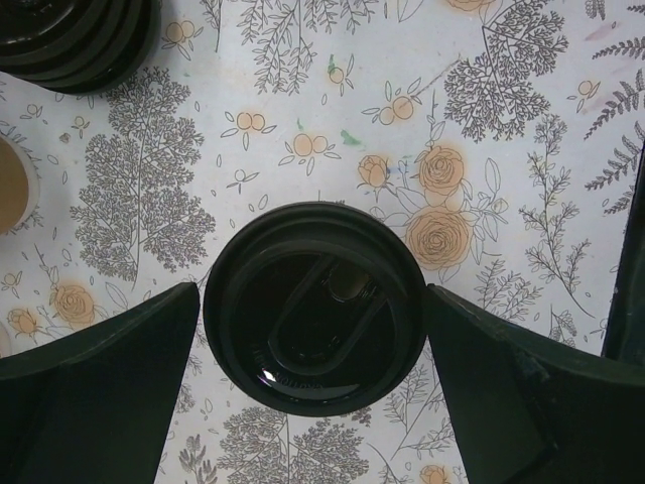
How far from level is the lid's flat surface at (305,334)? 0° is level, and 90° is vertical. 2°
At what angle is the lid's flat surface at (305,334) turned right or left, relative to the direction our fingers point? 0°
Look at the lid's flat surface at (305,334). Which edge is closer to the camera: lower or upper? the upper edge
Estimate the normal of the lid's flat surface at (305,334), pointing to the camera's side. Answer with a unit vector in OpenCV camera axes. x=0.01, y=0.18, z=-0.98
